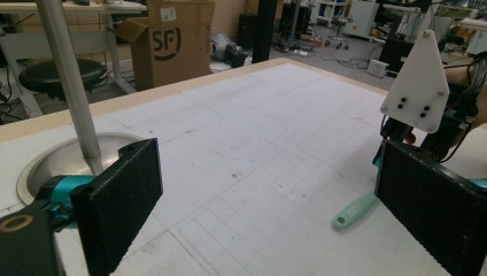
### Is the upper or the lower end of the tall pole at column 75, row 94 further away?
The lower end.

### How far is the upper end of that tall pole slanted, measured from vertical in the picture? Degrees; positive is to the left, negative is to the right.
16

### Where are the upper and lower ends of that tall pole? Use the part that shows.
column 48, row 0 and column 98, row 173

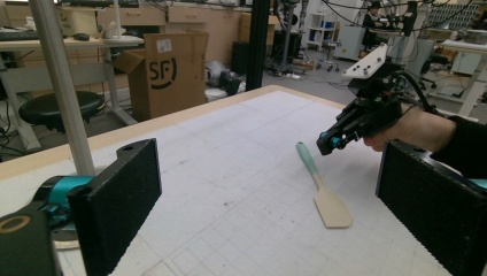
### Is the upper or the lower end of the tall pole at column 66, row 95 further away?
The lower end.

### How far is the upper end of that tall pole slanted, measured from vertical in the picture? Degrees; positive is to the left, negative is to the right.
15

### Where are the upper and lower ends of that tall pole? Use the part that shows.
column 40, row 0 and column 88, row 176

